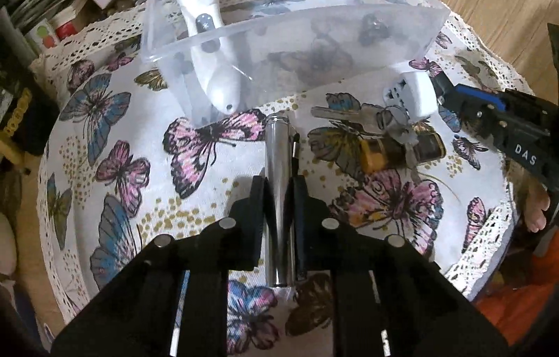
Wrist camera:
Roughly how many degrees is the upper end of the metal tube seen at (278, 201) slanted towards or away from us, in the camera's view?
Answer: away by 21°
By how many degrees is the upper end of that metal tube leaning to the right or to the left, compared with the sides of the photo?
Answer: left by 1°
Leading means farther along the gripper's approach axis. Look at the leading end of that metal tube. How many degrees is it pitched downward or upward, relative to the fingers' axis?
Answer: up by 38°
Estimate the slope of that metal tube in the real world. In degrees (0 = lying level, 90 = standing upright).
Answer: 7°
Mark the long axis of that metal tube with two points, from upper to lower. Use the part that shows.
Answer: (277, 114) and (279, 286)
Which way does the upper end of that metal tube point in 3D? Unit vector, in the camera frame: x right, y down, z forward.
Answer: (-0.01, -0.92, 0.40)
